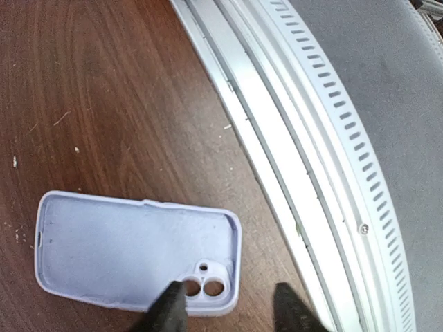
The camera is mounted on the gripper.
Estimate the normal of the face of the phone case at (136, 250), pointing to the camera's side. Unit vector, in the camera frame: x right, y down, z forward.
(0.18, -0.14, -0.97)

